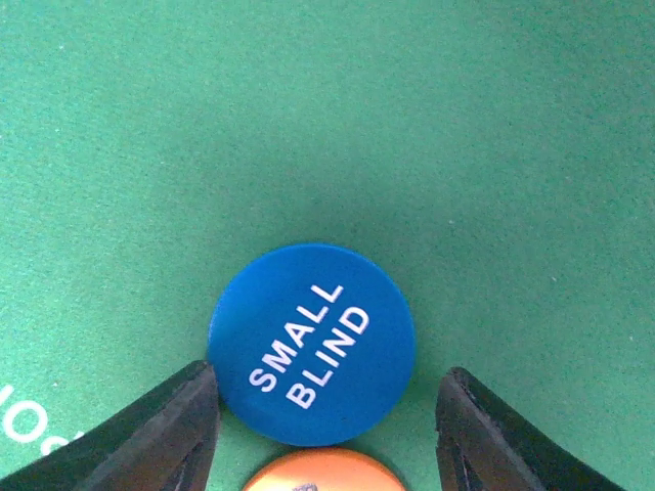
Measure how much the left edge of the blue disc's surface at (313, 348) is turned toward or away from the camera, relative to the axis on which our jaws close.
3 degrees toward the camera
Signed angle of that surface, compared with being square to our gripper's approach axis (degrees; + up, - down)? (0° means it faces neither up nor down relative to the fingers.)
20
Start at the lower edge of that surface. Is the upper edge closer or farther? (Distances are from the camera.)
Closer
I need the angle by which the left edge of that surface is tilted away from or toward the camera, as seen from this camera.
0 degrees
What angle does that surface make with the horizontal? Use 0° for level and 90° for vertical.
1 degree
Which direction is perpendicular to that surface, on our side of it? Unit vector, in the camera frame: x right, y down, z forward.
(0.03, 0.10, -0.99)
